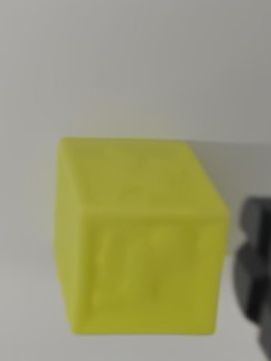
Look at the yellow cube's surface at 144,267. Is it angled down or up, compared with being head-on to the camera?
Down
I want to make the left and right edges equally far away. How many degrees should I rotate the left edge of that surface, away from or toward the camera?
Turn it away from the camera by 16 degrees
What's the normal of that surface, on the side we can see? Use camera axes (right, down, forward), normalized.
[0.23, 0.46, -0.86]
